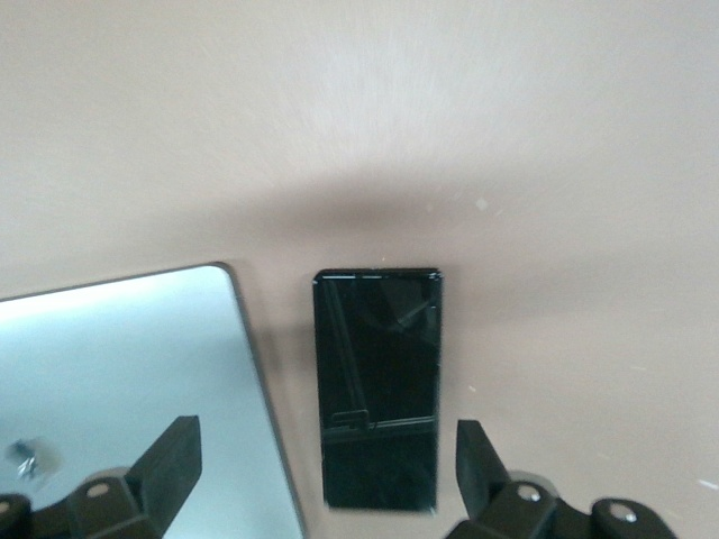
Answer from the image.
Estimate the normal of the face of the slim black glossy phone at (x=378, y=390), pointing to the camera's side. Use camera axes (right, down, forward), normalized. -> x=-0.05, y=0.25, z=-0.97
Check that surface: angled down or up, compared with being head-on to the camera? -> down
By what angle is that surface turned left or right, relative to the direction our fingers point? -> 3 degrees left
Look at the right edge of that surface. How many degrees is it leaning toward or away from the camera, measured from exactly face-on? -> 1 degree toward
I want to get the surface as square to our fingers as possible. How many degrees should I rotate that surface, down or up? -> turn it 8 degrees up
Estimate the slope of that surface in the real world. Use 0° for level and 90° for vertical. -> 1 degree
